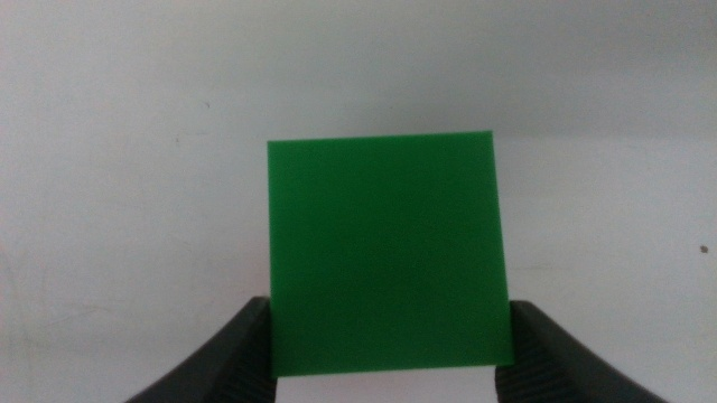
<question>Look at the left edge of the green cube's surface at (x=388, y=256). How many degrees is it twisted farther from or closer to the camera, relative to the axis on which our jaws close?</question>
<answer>farther from the camera by 1°</answer>
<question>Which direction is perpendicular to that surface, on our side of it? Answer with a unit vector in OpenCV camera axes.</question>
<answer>x=-0.02, y=-0.16, z=-0.99</answer>
